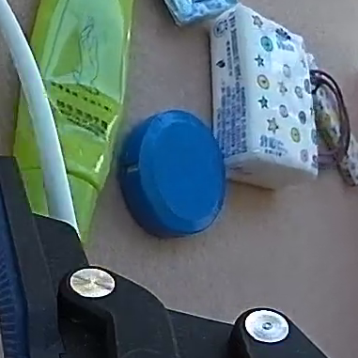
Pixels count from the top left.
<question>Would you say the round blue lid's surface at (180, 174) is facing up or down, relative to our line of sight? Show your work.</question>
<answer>Normal (right, down, forward): (0.69, -0.19, -0.70)
Result: Up.</answer>
